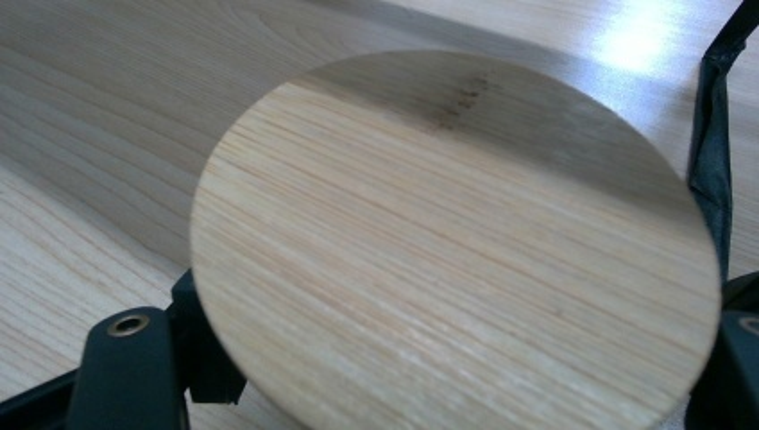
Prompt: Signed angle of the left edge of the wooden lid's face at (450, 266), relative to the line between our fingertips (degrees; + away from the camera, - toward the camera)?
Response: -1

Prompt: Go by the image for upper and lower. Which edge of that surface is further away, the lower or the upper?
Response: upper

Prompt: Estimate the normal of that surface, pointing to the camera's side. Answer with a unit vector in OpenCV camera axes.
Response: x=0.02, y=-0.59, z=-0.81

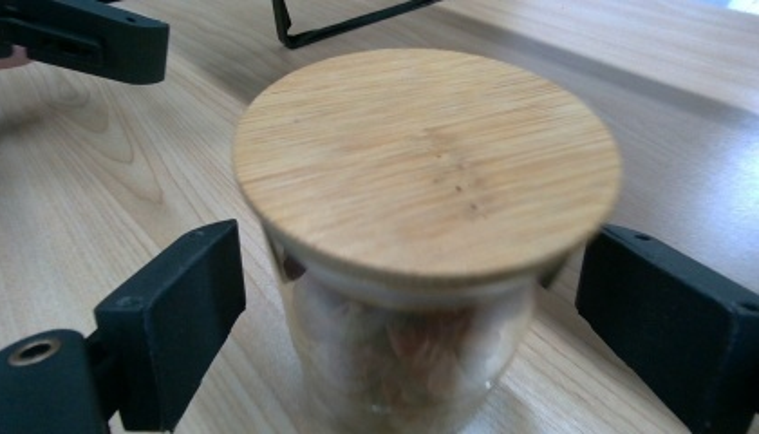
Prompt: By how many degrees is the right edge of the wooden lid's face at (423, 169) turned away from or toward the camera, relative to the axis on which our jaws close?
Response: toward by 1 deg

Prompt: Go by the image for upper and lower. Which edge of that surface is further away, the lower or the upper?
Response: upper

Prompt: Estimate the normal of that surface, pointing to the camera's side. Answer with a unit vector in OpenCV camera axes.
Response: x=0.01, y=-0.69, z=-0.73

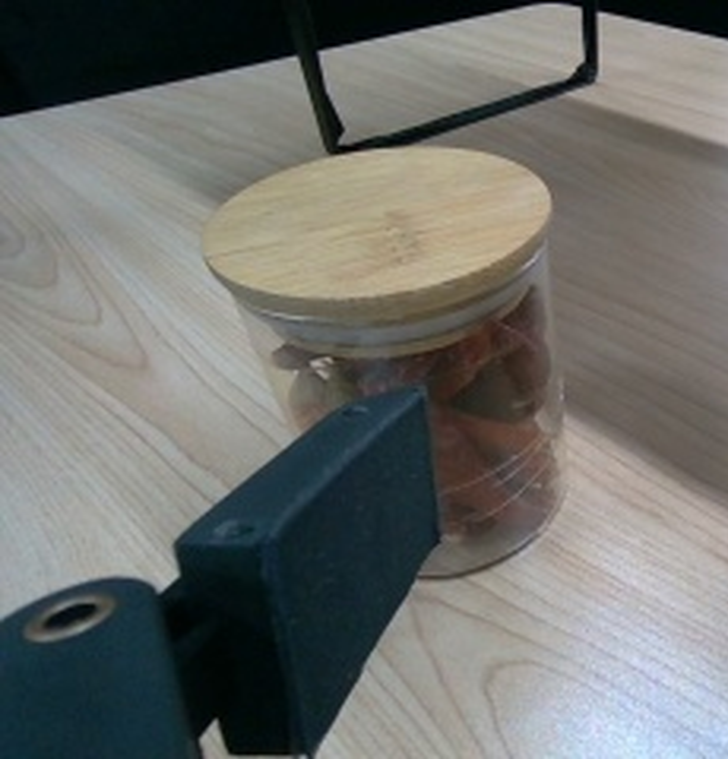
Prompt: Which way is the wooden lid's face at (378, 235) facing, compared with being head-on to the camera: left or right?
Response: left

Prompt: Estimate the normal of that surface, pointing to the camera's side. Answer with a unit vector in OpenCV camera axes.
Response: x=-0.24, y=-0.76, z=-0.60

